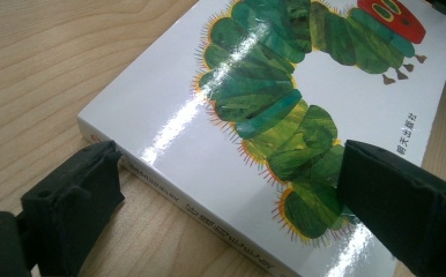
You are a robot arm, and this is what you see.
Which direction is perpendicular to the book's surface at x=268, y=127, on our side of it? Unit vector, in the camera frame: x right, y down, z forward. [0.26, -0.39, -0.88]
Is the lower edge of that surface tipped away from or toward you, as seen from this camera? Toward.
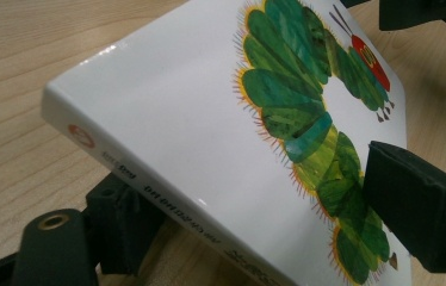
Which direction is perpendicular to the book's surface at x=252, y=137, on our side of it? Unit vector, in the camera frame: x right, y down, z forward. [0.51, -0.37, -0.77]
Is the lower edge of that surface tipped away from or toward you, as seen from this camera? Toward.
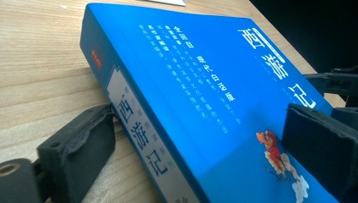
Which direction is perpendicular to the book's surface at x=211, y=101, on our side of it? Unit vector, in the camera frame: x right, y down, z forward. [0.46, -0.54, -0.70]
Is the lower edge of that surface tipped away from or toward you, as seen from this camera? Toward.
